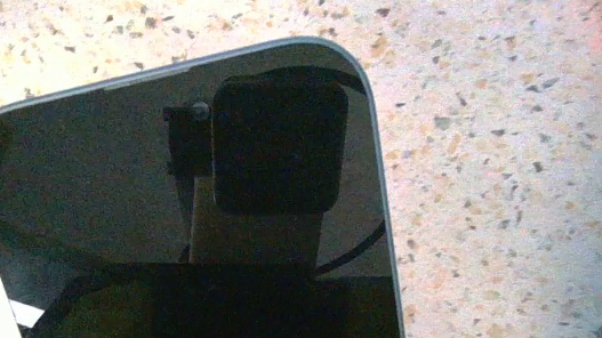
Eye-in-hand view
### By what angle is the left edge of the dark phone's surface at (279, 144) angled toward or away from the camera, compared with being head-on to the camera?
Toward the camera by 2 degrees.

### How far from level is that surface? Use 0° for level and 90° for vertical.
7 degrees.

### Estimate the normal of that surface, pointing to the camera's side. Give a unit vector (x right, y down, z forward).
x=0.08, y=0.02, z=-1.00

